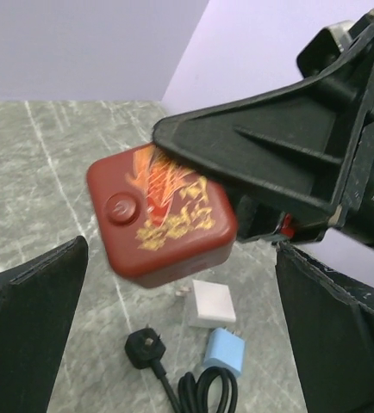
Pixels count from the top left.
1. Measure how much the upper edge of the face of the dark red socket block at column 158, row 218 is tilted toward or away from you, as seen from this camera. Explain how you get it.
Normal (right, down, forward): [-0.09, -0.27, -0.96]
Result: 14 degrees away
